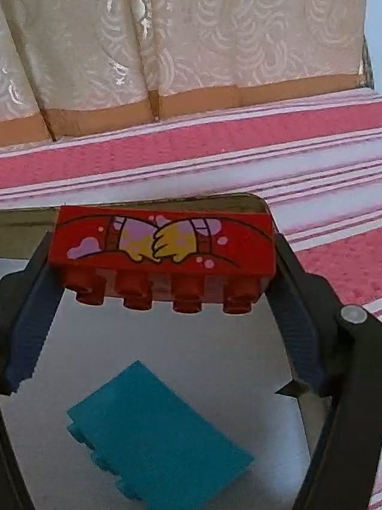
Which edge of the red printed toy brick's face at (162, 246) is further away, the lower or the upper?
upper
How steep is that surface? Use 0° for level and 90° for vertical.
13 deg
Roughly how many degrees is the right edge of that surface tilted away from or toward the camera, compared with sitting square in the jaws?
toward by 2 deg
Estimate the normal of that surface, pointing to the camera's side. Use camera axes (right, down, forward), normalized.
x=0.02, y=-0.46, z=-0.89
